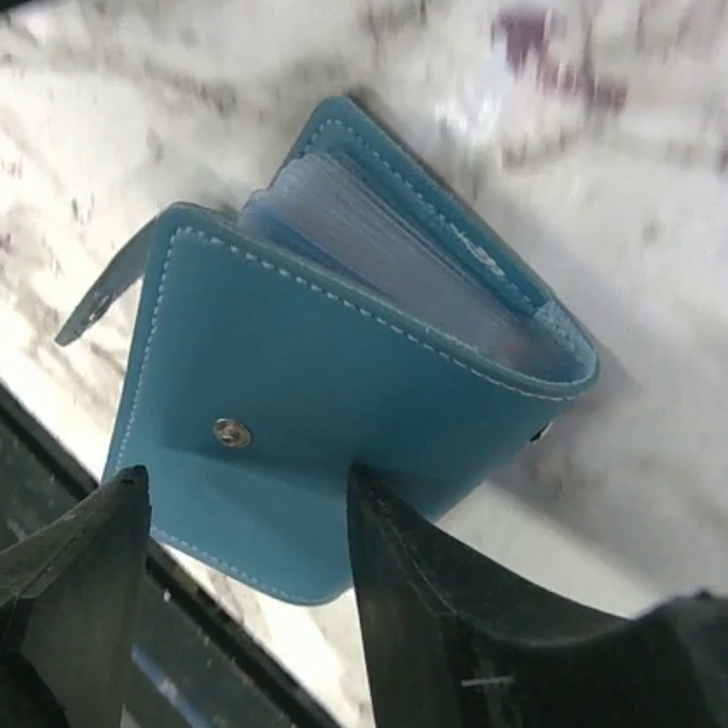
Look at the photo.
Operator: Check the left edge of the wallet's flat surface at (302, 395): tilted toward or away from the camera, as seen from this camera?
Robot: away
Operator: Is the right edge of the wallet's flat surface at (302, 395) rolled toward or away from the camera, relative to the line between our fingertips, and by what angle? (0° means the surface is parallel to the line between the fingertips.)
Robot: 16 degrees toward
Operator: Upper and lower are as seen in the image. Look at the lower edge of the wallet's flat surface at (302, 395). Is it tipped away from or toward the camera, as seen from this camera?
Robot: away
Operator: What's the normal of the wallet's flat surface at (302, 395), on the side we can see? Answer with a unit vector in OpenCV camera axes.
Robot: (-0.17, 0.65, -0.74)
